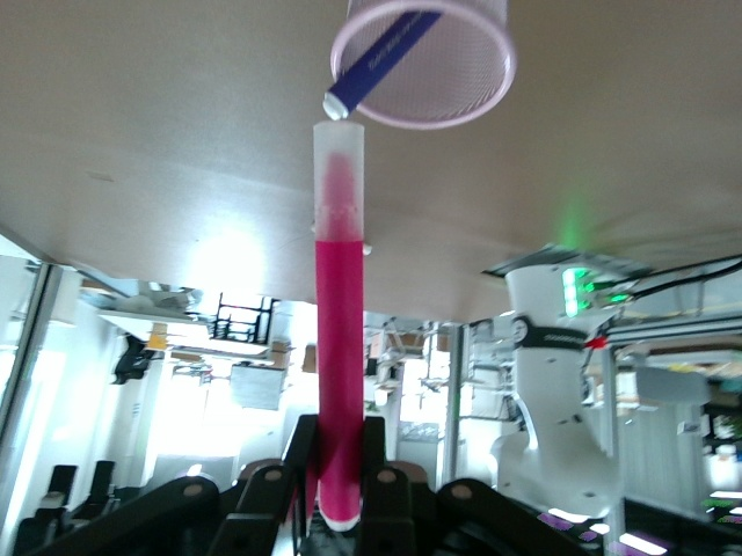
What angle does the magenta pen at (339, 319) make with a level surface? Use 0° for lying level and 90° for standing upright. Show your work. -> Ends: upper (338, 121); lower (342, 531)
Axis, lower to upper (right, down, forward): [0.00, -0.99, -0.10]
Up: [-0.08, 0.97, -0.25]
Result: 69°
